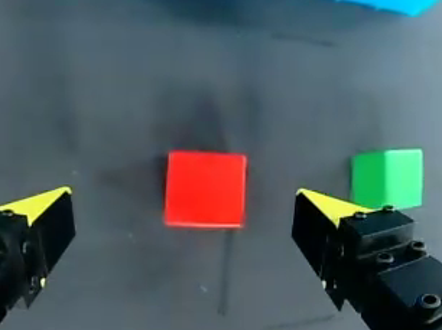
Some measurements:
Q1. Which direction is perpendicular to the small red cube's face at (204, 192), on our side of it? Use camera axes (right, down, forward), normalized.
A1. x=0.18, y=-0.03, z=-0.98

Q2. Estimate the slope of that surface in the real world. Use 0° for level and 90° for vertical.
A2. 1 deg.

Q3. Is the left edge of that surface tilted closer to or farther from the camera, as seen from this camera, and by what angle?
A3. 7 deg closer.

